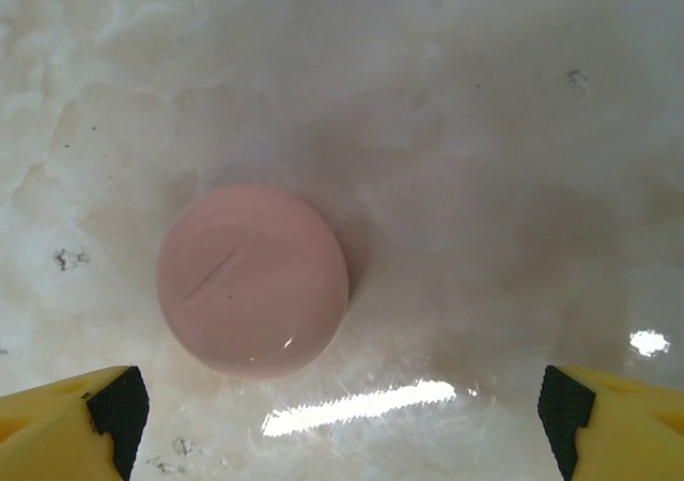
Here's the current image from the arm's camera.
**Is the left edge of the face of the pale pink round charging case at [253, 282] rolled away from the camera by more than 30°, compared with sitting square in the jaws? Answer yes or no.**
No.

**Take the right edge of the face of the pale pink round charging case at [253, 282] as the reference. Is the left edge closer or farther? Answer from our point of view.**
Farther.

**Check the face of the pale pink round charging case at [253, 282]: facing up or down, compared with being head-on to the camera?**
Down.

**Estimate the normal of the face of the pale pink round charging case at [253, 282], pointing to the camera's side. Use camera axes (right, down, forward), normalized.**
x=-0.24, y=0.16, z=-0.96

